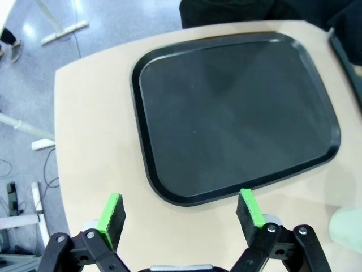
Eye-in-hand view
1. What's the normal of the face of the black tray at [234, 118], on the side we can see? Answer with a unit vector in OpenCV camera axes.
(-0.04, -0.23, -0.97)
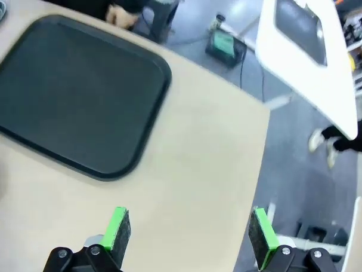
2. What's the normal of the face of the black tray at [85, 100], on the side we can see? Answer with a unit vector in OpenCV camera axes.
(0.35, -0.22, -0.91)
